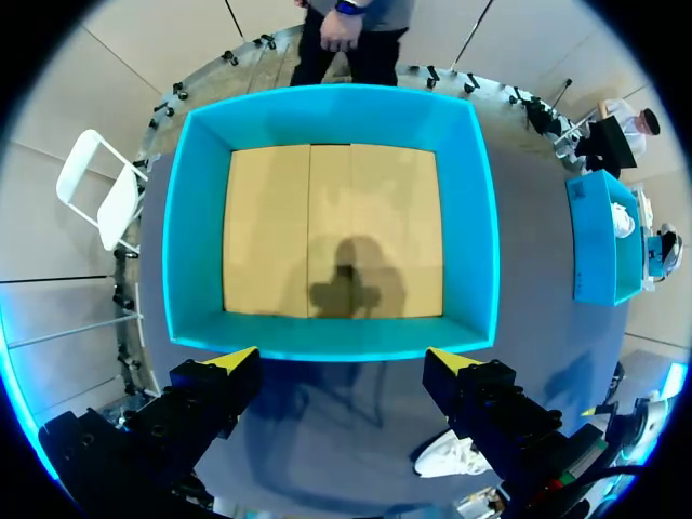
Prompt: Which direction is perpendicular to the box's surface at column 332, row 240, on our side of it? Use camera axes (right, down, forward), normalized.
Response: (0.01, -0.02, -1.00)

